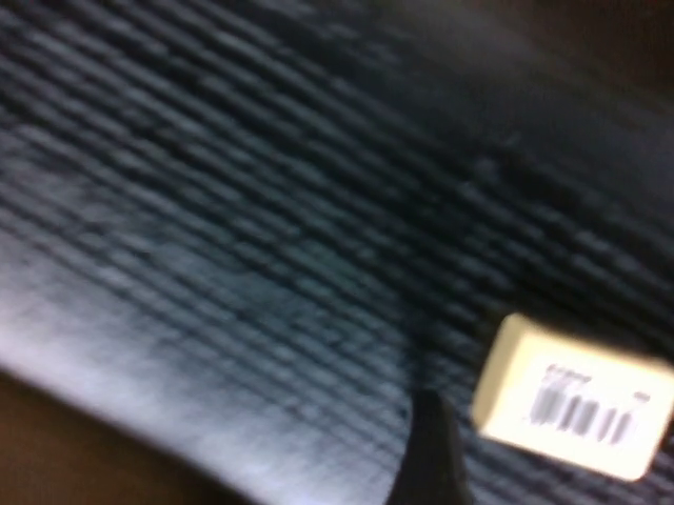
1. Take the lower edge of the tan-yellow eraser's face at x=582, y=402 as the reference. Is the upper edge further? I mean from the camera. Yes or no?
No.
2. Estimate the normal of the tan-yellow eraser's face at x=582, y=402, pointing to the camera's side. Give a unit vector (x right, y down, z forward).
(-0.01, 0.10, -0.99)
